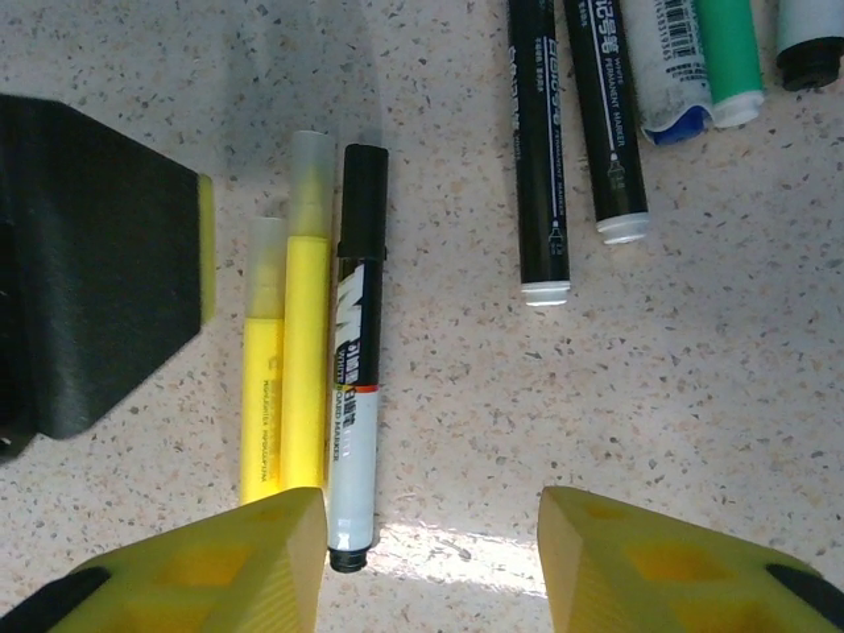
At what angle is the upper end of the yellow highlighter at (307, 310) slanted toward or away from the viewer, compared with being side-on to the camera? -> toward by 3 degrees
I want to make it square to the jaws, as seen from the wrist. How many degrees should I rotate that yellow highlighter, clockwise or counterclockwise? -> turn it CCW by 4 degrees
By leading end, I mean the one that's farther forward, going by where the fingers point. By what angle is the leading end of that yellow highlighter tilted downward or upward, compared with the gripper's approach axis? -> up by 67 degrees
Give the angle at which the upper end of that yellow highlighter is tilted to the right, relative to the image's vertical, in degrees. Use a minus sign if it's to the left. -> 2
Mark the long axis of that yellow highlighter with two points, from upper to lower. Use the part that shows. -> (315, 131) and (301, 488)
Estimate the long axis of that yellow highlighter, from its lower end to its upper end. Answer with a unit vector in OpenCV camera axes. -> [0.05, -1.00, -0.04]
